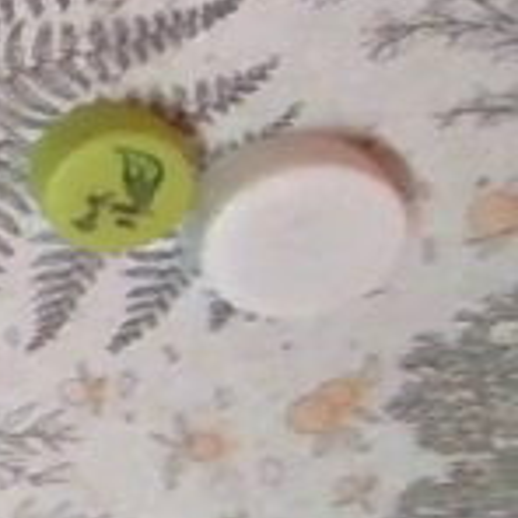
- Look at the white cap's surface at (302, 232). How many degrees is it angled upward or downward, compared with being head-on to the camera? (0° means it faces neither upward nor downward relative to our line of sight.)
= 38° downward.
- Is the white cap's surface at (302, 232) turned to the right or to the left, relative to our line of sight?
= To the right.
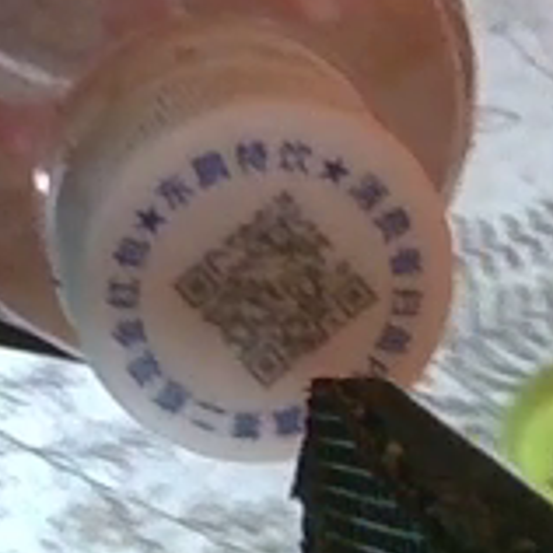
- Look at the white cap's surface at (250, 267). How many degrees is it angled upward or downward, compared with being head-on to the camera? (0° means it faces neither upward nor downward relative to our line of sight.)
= 21° downward.
